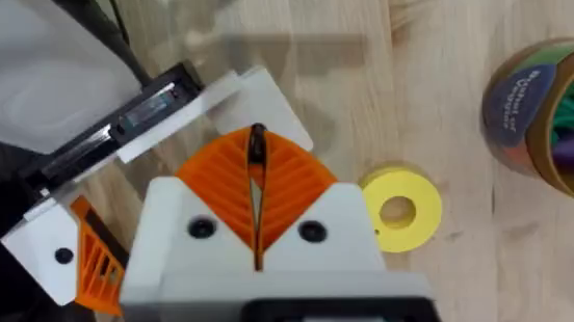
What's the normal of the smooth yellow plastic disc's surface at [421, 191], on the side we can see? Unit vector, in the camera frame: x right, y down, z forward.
(0.09, 0.28, -0.96)
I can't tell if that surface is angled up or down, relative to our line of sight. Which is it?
down
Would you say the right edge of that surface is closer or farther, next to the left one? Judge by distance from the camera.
farther
